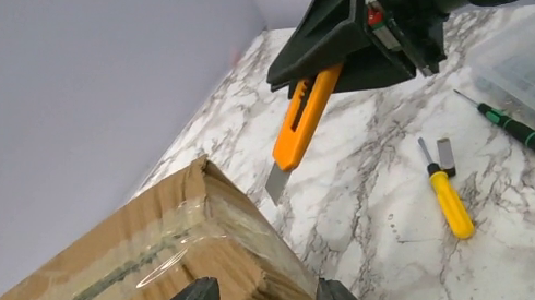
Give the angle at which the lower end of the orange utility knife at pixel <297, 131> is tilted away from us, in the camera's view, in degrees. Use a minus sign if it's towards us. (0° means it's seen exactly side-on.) -8
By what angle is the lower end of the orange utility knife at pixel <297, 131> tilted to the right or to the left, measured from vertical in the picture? To the left by 23 degrees.
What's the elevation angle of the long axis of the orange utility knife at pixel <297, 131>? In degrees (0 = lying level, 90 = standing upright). 24 degrees.
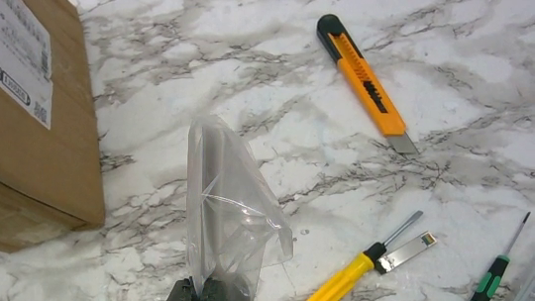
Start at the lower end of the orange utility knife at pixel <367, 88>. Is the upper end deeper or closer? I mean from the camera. Deeper.
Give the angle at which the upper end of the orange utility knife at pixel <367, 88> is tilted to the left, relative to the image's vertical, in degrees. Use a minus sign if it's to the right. 33
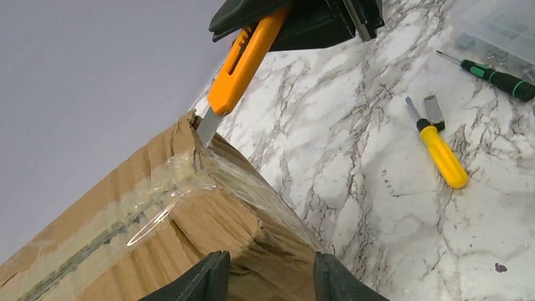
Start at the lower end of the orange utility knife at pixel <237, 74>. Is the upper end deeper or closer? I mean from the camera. Deeper.
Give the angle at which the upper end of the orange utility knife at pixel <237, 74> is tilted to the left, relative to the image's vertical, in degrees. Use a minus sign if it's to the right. -30
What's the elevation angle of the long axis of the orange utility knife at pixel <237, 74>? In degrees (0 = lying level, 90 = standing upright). 13 degrees.
